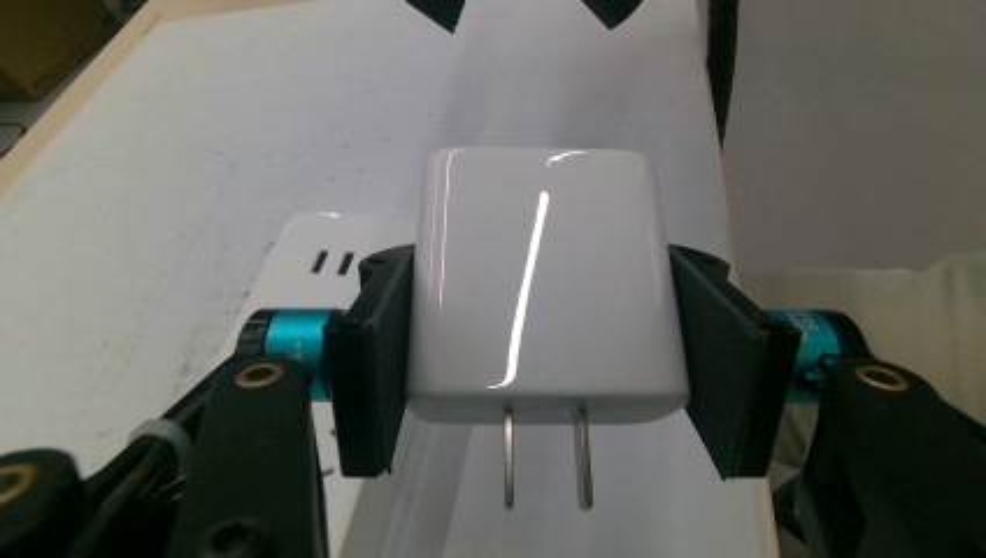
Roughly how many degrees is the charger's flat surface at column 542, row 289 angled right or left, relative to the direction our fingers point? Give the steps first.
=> Normal (right, down, forward): (-0.01, -0.44, -0.90)
Fingers: (0.00, -0.30, 0.95)
Result: 0 deg
